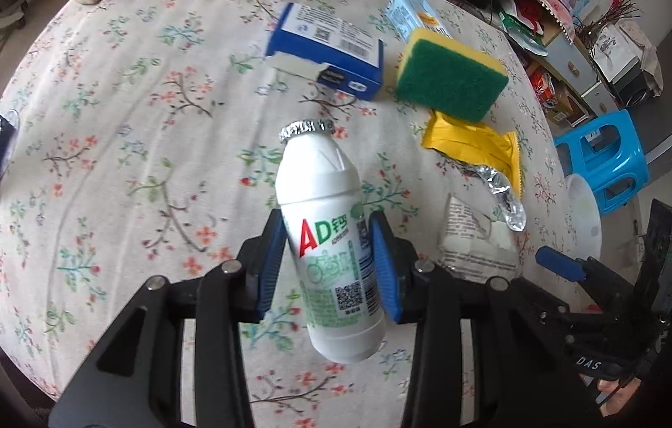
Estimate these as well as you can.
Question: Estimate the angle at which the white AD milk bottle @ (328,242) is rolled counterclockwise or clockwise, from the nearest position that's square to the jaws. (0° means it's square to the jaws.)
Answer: 12° counterclockwise

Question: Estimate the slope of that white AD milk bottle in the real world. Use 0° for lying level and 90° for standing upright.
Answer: 14°

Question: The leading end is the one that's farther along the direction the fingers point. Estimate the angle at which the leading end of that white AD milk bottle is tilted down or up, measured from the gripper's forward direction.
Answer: 67° up

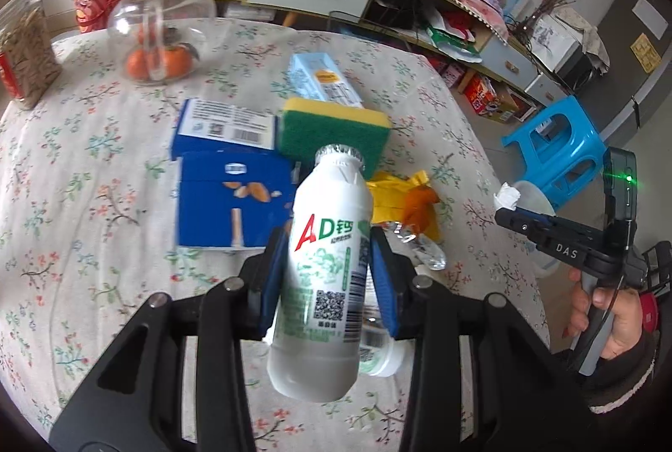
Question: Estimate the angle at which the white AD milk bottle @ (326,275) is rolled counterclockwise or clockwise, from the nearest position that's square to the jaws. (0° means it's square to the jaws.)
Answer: 9° clockwise

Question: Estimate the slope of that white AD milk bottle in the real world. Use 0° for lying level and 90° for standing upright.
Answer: 8°

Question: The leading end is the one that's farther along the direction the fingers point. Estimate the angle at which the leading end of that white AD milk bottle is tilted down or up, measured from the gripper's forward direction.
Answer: 49° up

